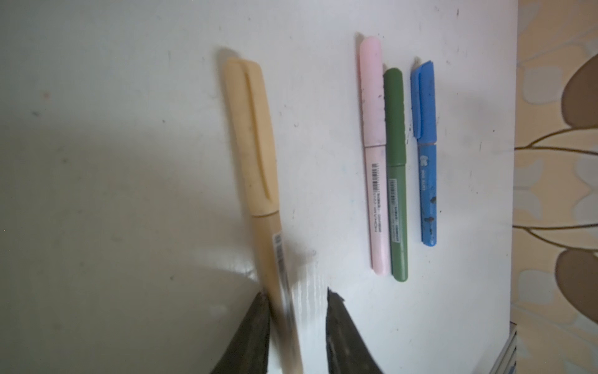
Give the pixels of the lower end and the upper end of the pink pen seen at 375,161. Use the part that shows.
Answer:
381,274 and 369,37
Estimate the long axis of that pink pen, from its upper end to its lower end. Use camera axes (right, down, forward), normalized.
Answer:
x=0.12, y=0.97, z=0.19
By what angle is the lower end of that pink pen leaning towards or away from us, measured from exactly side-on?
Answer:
8° away from us
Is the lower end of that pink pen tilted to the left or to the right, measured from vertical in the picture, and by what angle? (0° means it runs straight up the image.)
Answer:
3° to the right
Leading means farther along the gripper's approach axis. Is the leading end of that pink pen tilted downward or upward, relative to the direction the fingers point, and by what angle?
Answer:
74° upward
